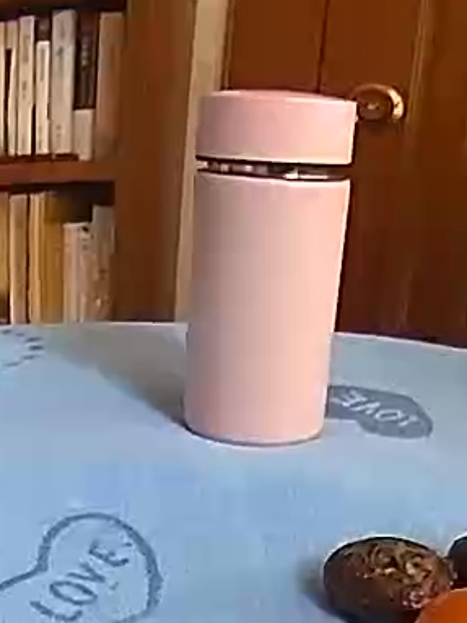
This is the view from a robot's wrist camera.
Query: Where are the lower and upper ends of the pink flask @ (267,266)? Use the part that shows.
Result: (248,444) and (287,92)
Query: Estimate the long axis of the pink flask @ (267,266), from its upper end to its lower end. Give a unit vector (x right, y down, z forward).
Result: (-0.08, 0.97, 0.22)
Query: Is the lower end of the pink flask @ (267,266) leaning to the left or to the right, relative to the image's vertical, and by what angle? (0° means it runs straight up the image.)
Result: Left by 6 degrees
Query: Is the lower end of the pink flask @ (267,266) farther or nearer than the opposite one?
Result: Farther
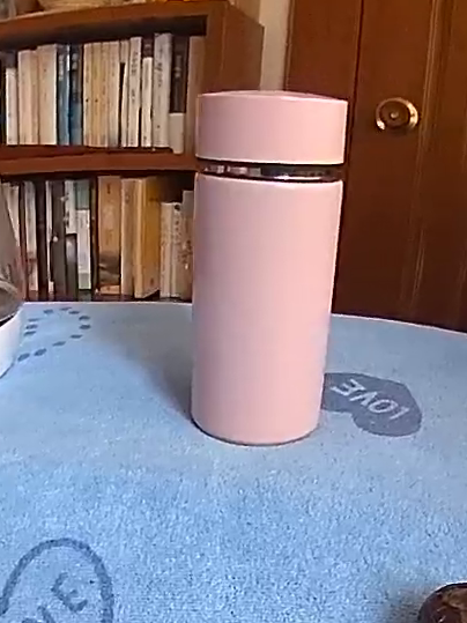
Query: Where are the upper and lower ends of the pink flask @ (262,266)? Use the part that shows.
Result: (272,91) and (253,444)
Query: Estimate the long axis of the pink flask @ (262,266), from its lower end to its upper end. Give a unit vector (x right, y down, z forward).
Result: (0.03, -0.95, -0.30)
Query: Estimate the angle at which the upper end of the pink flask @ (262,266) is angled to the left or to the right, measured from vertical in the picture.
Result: Right by 3 degrees
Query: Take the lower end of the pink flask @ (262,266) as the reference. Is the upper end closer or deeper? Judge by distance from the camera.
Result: Closer
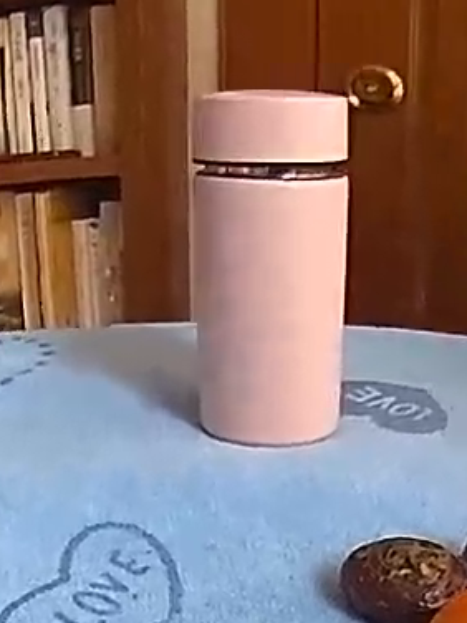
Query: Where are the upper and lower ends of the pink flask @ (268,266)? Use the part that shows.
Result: (266,91) and (268,445)
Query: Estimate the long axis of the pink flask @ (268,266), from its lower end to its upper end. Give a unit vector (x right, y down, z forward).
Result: (-0.01, -0.97, -0.23)
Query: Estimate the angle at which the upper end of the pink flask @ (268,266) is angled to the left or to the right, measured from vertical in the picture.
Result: 0 degrees
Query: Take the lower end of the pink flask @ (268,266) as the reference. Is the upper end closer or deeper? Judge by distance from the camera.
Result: Closer
